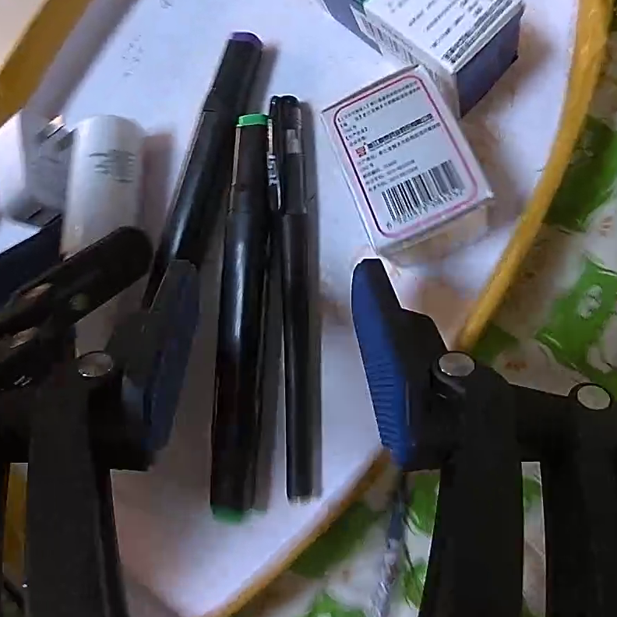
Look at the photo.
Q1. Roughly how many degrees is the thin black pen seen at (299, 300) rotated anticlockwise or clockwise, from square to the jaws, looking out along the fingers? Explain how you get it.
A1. Ends: upper (292, 95); lower (303, 501)
Axis, lower to upper (right, down, forward): (-0.03, -1.00, 0.05)
Fingers: (-0.08, -0.55, 0.83)
Result: 1° anticlockwise.

